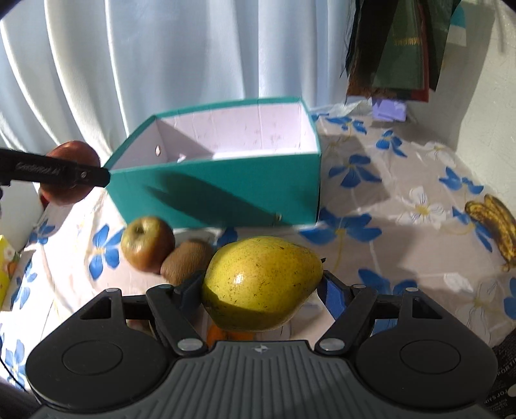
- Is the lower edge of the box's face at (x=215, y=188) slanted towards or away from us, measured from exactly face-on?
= away
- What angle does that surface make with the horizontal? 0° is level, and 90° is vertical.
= 90°
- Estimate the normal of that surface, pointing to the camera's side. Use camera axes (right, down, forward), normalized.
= x=-0.05, y=0.70, z=-0.72
